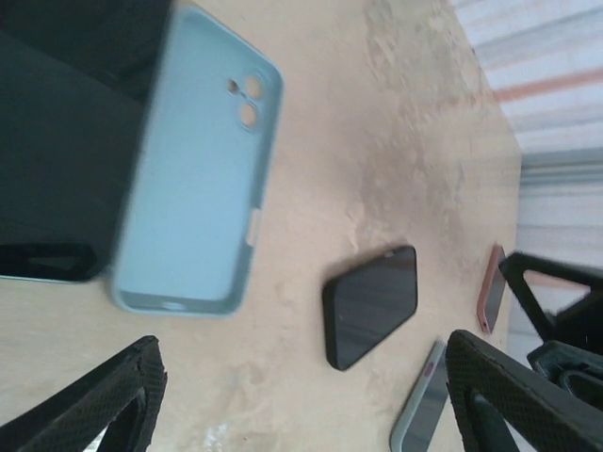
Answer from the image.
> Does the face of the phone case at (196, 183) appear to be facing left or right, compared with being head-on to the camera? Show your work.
Normal (right, down, forward): x=0.76, y=0.02, z=-0.65
Result: right
